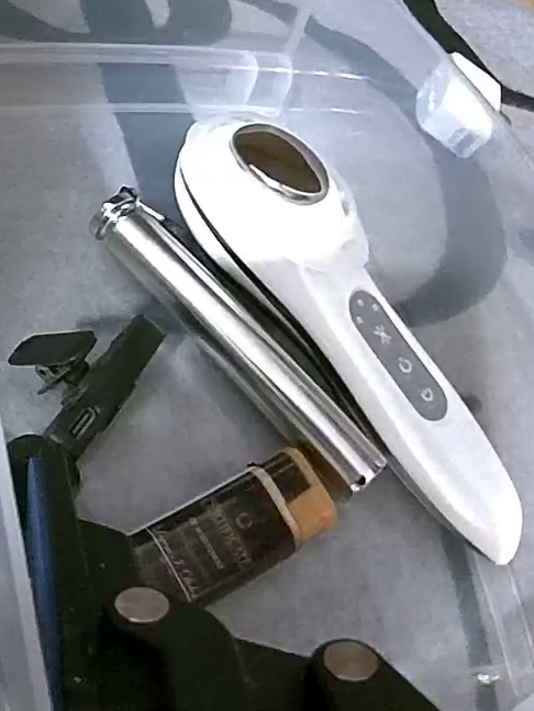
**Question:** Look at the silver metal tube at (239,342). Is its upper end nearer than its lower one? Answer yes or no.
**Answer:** no

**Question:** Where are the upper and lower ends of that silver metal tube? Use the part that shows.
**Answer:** (100,207) and (371,481)

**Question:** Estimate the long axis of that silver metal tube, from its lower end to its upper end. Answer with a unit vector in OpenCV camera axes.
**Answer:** [-0.71, -0.70, 0.09]

